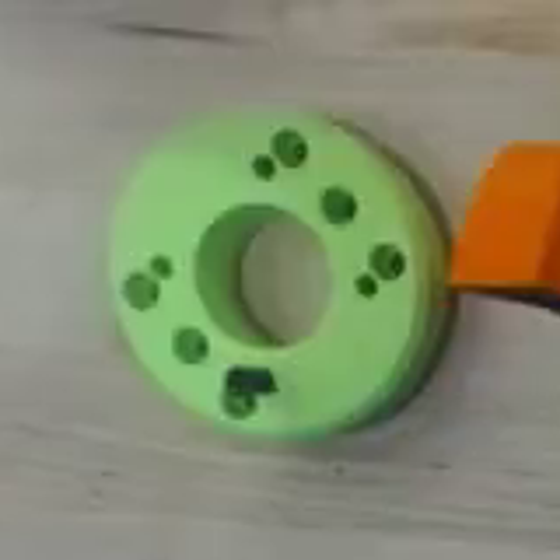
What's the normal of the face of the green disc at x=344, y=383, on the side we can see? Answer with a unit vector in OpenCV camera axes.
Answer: (-0.45, -0.05, -0.89)
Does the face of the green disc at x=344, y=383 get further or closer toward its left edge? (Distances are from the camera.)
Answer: Further.
